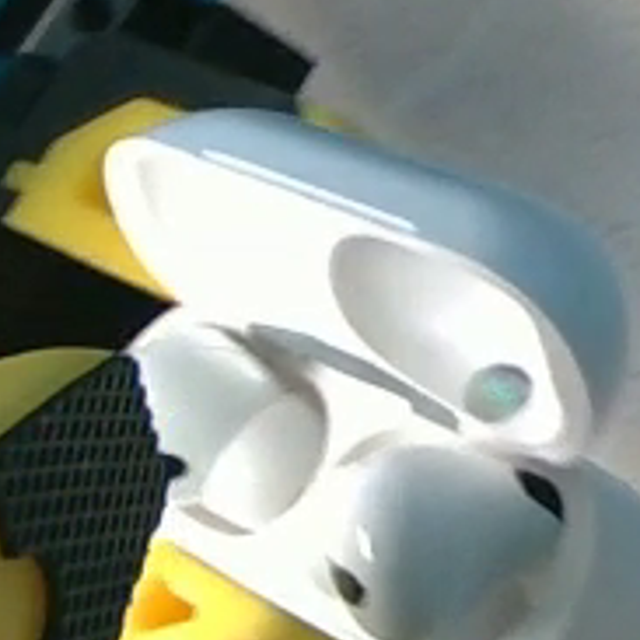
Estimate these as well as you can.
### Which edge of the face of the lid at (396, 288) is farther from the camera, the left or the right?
The left edge.

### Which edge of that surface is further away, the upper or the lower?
The lower edge.

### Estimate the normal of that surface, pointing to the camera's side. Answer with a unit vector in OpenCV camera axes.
x=-0.70, y=0.53, z=-0.48

